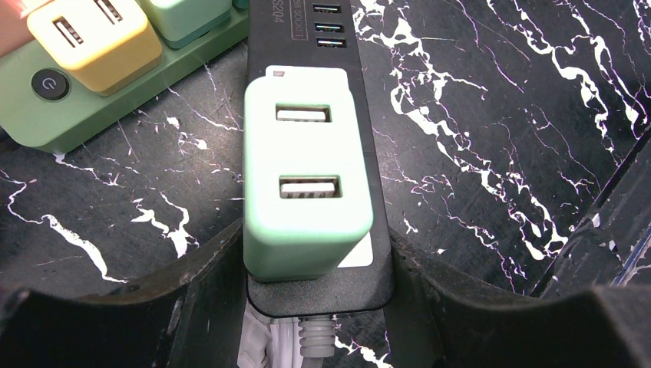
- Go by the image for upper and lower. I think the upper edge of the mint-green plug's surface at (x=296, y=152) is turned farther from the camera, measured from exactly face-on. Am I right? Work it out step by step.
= Normal (right, down, forward): (0.20, -0.37, -0.91)
Result: yes
